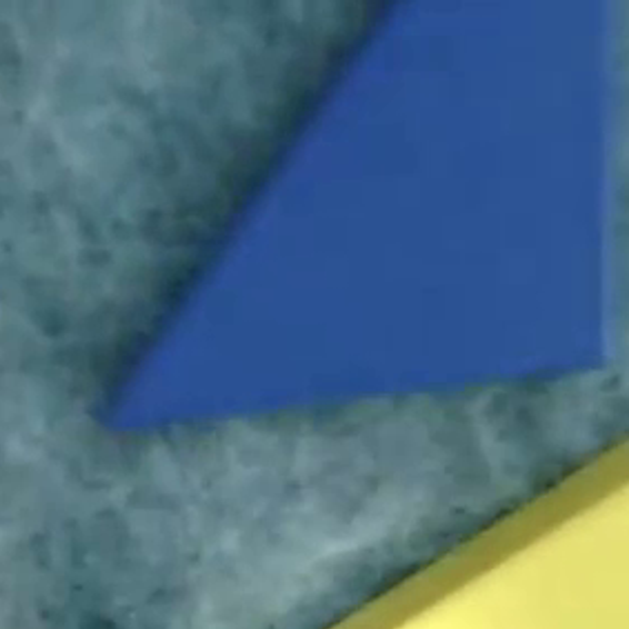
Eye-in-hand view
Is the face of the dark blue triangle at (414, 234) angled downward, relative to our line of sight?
yes
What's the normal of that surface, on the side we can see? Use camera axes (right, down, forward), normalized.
[-0.01, 0.23, -0.97]
